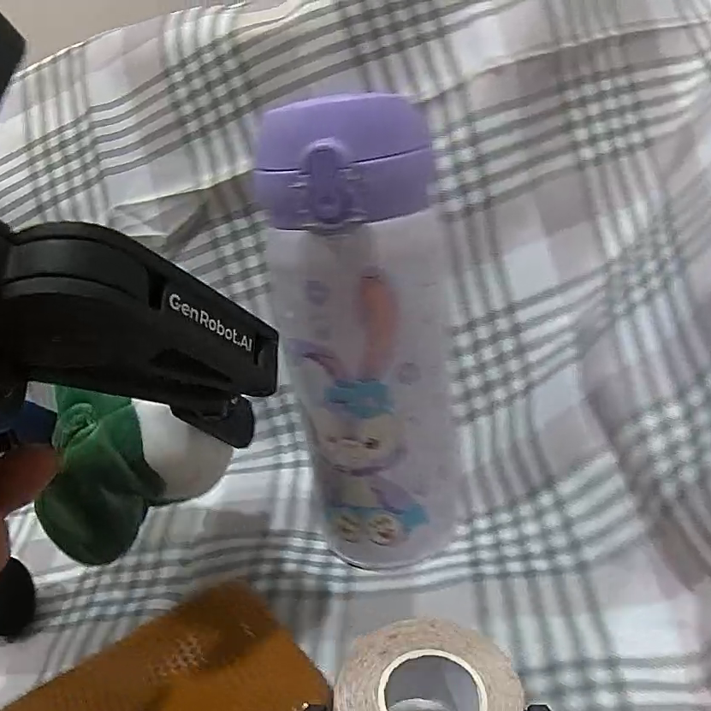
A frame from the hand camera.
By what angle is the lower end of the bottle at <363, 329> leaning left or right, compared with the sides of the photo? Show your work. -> Ends: lower <392, 569>; upper <339, 92>
Result: 6 degrees right
